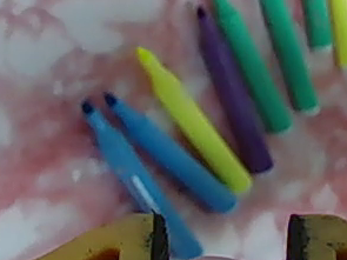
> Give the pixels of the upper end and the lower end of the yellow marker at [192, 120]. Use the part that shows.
[138, 48] and [246, 191]
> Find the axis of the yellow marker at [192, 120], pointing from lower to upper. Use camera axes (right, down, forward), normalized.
[-0.52, -0.70, -0.49]
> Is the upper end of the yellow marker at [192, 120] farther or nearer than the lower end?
nearer
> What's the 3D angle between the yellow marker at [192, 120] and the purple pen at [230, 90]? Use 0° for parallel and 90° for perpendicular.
19 degrees
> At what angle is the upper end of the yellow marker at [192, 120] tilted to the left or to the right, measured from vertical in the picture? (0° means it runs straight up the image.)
to the left by 37 degrees
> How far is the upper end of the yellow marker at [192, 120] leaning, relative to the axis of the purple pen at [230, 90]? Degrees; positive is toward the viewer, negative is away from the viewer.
13
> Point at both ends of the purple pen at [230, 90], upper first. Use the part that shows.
[199, 6] and [262, 173]
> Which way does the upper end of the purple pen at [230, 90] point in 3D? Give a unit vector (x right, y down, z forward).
[-0.35, -0.89, -0.29]
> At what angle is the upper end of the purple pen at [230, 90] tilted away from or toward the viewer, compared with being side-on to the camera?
toward the viewer by 16 degrees
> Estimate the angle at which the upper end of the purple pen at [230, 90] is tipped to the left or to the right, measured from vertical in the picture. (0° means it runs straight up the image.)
to the left by 21 degrees
